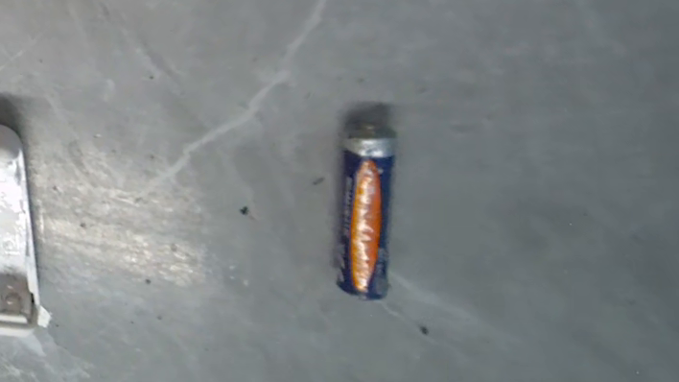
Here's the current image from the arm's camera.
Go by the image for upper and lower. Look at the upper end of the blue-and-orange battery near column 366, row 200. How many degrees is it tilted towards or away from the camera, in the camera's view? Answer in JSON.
{"direction": "towards", "degrees": 23}
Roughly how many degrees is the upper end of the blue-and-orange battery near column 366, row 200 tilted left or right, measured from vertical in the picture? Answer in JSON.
{"direction": "right", "degrees": 4}
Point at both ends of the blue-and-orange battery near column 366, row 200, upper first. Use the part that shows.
column 373, row 106 and column 359, row 296
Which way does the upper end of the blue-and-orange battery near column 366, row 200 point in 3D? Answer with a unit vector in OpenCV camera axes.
(0.11, -0.92, -0.38)
